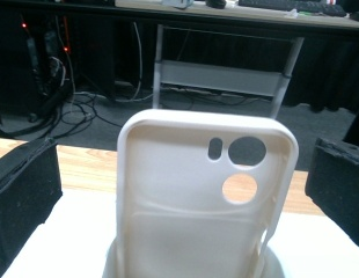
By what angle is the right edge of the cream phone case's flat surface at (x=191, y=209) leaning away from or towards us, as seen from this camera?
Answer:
4 degrees away
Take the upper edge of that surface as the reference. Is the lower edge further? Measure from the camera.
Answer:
yes
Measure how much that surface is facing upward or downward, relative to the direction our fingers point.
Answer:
4 degrees down
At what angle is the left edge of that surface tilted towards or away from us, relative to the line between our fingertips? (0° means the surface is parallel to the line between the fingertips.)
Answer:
3 degrees away
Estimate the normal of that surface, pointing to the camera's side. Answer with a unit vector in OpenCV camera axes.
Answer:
(0.02, 0.38, -0.92)
